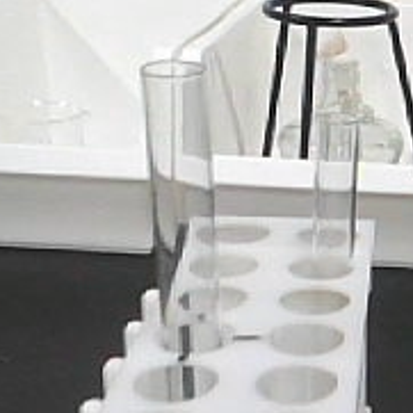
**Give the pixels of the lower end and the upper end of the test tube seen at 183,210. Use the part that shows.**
194,356 and 171,60

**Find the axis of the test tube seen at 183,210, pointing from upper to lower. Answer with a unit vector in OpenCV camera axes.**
[0.05, 0.93, 0.35]

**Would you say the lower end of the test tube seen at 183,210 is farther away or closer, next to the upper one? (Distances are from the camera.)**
farther away

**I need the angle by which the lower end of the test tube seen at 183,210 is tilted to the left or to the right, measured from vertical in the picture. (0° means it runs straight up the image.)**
5 deg to the right

